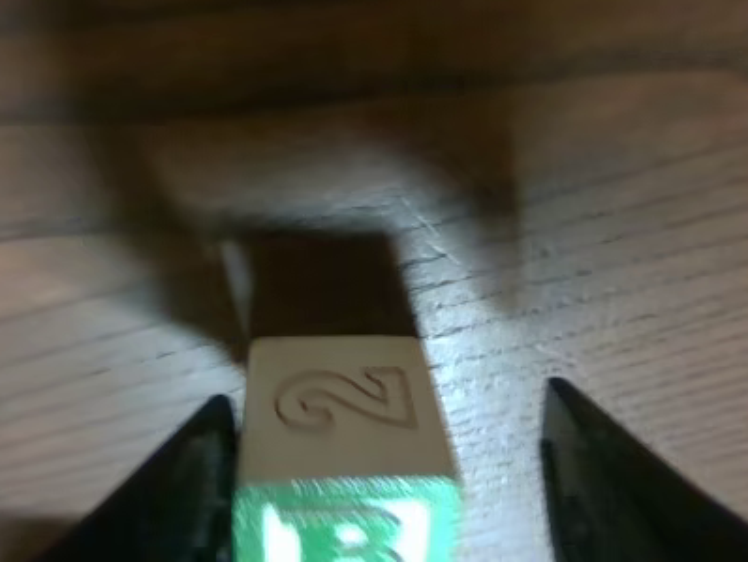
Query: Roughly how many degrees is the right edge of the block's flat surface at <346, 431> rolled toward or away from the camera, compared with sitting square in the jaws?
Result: Away from the camera by 2 degrees.
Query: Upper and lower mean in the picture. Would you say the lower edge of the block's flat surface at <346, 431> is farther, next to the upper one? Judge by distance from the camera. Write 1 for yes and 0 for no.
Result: 0
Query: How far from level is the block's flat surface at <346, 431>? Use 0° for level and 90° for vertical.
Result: 86 degrees.
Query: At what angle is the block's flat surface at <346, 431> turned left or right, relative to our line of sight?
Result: Right by 1 degree.
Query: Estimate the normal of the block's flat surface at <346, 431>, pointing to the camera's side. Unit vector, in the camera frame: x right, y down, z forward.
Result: x=0.04, y=-0.81, z=-0.59
